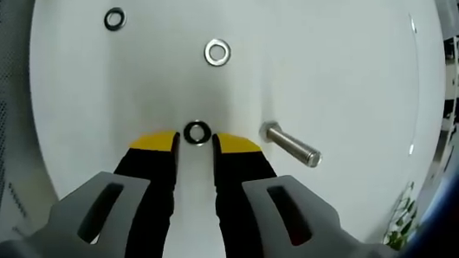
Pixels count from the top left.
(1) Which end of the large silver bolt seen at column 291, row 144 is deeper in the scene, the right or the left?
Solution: The left end
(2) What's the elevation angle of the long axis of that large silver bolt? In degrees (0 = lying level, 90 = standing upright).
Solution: 89 degrees
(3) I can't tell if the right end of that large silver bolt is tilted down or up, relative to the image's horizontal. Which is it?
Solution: Down
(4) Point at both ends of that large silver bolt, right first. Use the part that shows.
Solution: column 320, row 162 and column 262, row 126
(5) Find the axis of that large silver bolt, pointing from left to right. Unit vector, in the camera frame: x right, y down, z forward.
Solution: (0.19, 0.26, -0.95)
